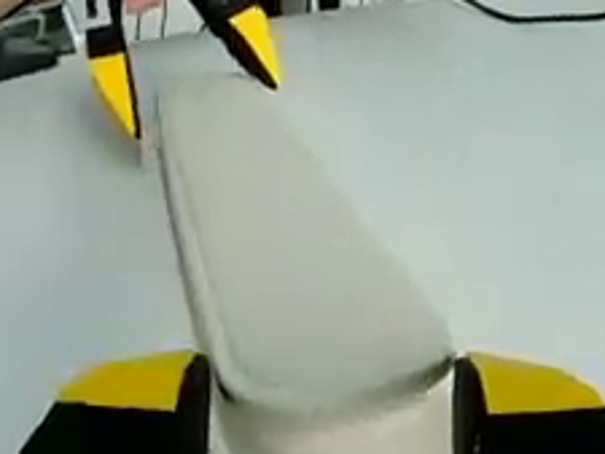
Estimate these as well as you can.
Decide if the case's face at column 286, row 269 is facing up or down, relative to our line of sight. up
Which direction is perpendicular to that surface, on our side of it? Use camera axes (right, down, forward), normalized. [-0.06, -0.84, -0.54]
